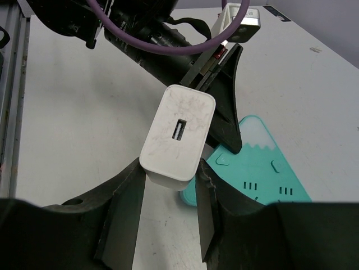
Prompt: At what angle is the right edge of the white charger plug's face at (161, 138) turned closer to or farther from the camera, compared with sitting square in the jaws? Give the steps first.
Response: Normal (right, down, forward): [0.02, -0.31, -0.95]
Line between the fingertips: [1.00, 0.01, 0.00]
Result: 1 degree farther from the camera

